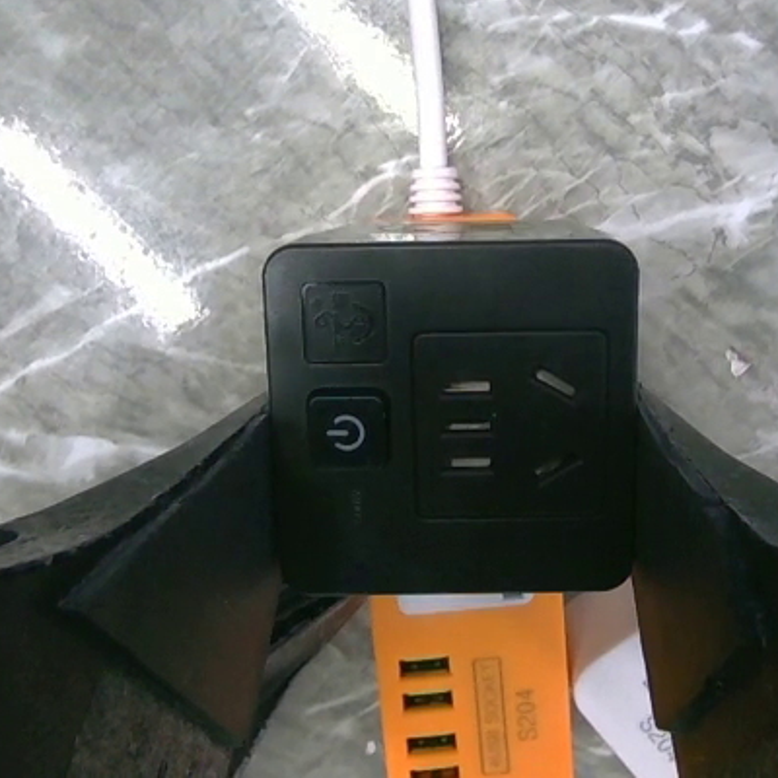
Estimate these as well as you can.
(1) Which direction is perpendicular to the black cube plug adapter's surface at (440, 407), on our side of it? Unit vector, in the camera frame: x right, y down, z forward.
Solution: (-0.12, 0.24, -0.96)
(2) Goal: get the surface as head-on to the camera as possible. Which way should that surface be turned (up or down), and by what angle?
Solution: turn it 15 deg up
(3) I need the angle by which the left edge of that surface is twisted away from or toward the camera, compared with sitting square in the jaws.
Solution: 1 deg toward the camera
